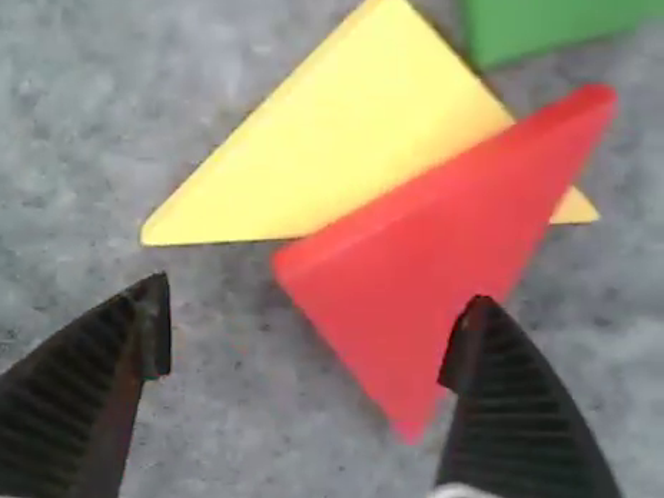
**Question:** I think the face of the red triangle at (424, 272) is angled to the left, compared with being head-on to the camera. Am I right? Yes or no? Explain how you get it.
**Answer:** Normal (right, down, forward): x=0.29, y=0.56, z=-0.78
Result: no

